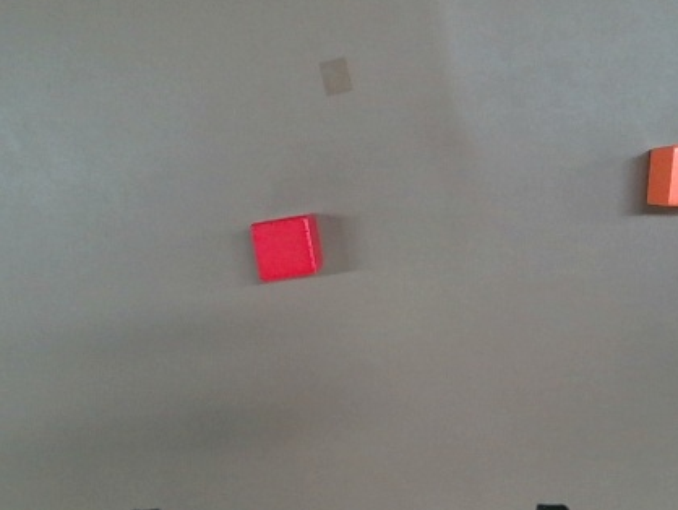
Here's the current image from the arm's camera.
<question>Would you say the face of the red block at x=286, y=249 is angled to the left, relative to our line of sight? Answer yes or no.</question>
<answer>Yes</answer>
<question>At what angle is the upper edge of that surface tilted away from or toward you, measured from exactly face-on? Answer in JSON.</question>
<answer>{"direction": "toward", "degrees": 6}</answer>
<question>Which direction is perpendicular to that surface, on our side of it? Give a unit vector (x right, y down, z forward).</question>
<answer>[-0.12, 0.11, -0.99]</answer>
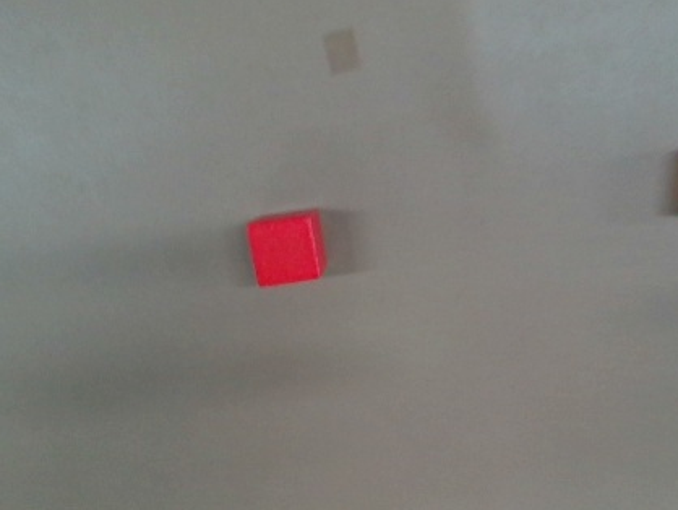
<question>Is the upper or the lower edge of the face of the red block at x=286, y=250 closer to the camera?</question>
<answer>The upper edge</answer>
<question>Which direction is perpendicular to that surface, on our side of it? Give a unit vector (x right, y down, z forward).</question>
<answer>[-0.10, 0.19, -0.98]</answer>
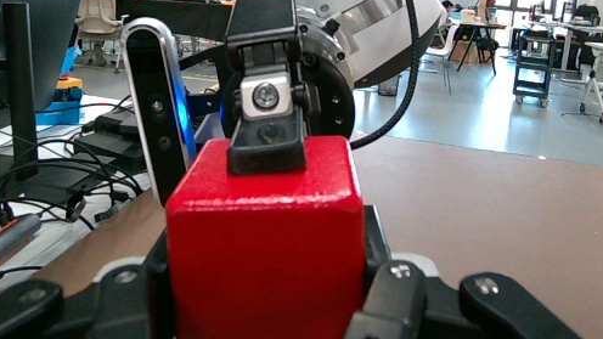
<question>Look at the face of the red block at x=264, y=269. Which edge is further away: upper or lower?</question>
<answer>The lower edge</answer>
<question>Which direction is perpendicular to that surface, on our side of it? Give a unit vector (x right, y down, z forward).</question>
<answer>[-0.02, 0.27, -0.96]</answer>
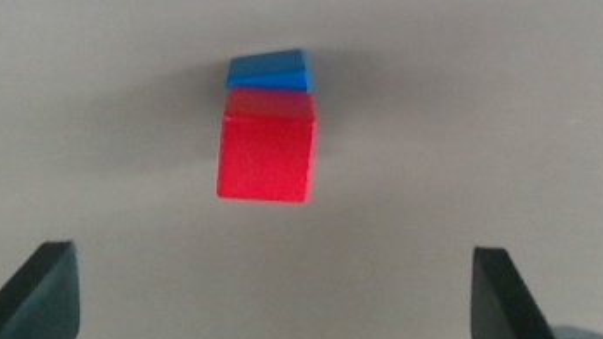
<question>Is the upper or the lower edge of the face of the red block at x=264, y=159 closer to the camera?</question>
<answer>The upper edge</answer>
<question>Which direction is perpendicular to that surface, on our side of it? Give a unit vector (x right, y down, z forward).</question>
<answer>[0.04, 0.43, -0.90]</answer>
